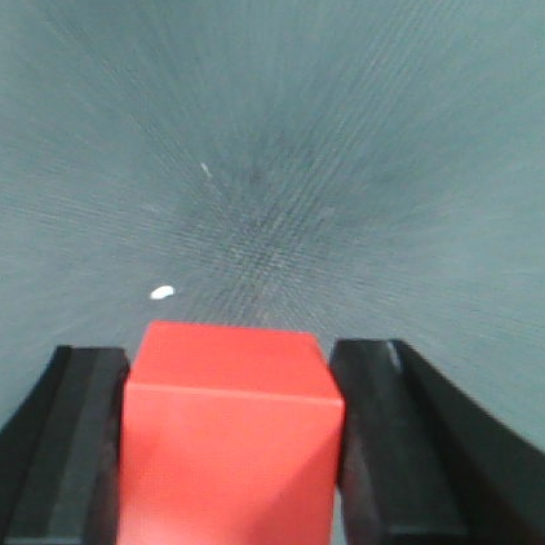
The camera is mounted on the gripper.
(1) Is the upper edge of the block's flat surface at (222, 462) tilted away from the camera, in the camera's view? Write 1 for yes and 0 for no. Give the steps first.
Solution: Normal (right, down, forward): (0.04, 0.24, -0.97)
Result: 0
